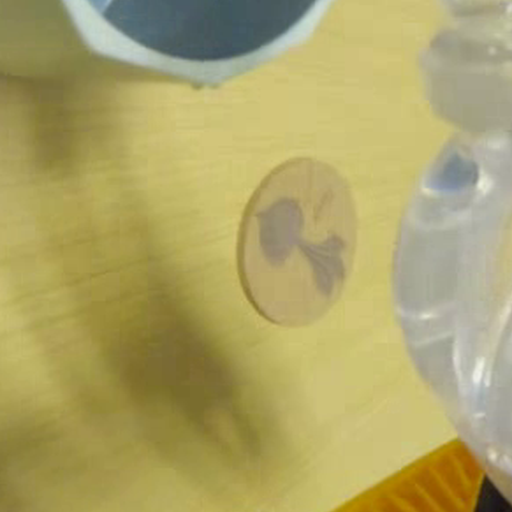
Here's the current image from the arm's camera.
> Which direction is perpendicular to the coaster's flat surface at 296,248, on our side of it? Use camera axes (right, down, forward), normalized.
x=0.73, y=0.12, z=-0.67
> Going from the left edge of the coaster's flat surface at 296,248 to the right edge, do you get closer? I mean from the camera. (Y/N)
N
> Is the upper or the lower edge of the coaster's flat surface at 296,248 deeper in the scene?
The lower edge
